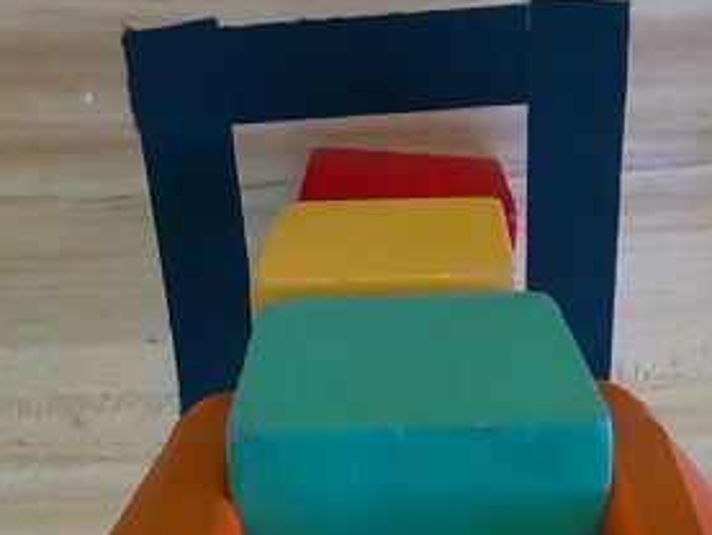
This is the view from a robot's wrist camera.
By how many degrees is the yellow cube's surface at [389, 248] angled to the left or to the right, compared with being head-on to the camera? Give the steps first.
Normal (right, down, forward): [0.00, -0.90, -0.43]
Result: 2° right
